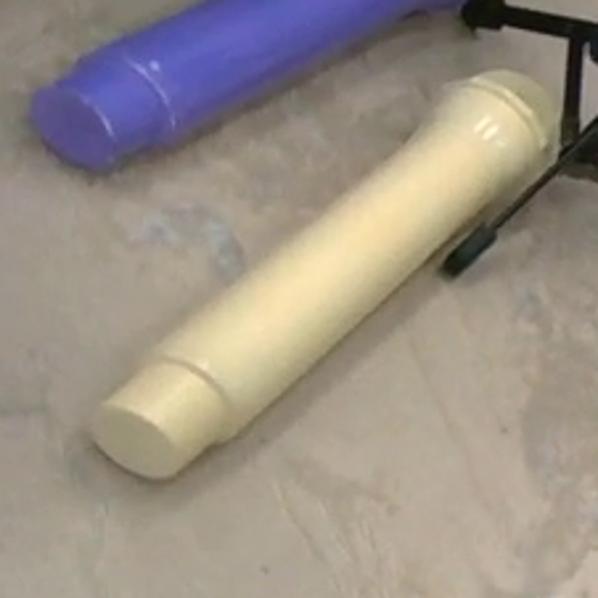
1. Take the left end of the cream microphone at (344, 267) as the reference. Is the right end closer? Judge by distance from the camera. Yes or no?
No.
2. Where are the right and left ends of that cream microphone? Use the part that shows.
(544, 89) and (122, 466)
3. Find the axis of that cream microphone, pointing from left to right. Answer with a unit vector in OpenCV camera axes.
x=0.53, y=-0.54, z=0.66
